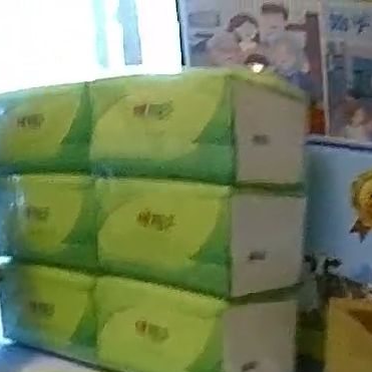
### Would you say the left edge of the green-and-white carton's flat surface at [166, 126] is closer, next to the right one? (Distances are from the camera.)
Nope

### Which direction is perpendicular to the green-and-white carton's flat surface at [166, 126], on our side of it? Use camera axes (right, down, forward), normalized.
(-0.64, 0.02, -0.77)

